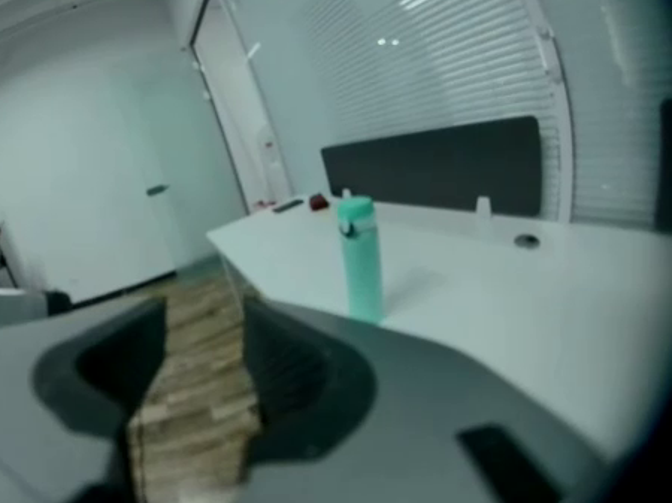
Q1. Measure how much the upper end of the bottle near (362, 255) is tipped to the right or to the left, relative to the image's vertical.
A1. 5 degrees to the left.

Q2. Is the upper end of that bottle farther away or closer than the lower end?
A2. Closer.

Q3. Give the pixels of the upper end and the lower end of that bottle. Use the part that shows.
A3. (352, 190) and (365, 323)

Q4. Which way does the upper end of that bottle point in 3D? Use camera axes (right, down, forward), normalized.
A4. (-0.12, -0.87, -0.48)

